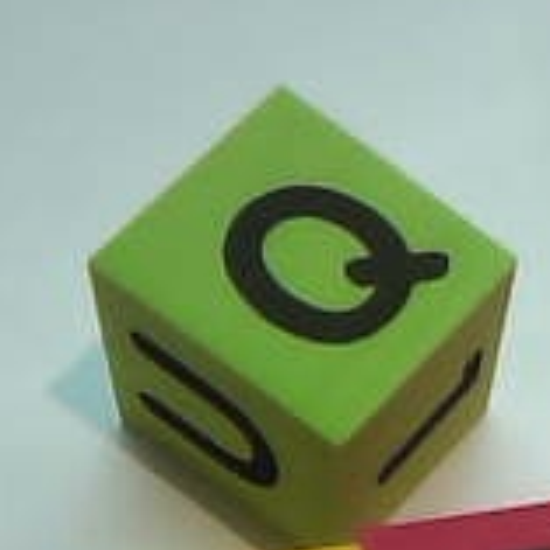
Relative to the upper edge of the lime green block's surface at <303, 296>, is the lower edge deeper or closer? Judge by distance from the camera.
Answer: closer
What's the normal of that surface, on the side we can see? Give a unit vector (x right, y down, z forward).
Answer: x=0.01, y=-0.56, z=-0.83
